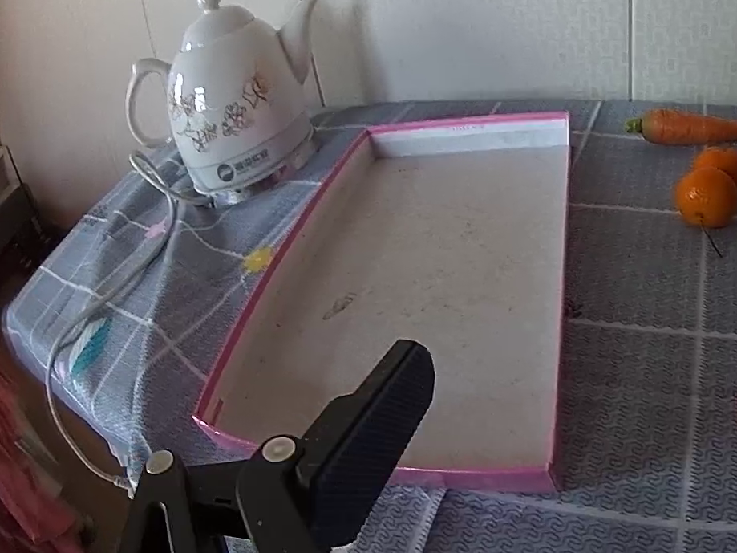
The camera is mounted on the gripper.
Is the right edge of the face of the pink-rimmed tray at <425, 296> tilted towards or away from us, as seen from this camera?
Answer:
towards
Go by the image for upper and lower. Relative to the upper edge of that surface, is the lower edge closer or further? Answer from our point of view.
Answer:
closer
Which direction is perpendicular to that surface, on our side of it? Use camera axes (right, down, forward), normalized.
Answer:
x=-0.33, y=-0.72, z=-0.61
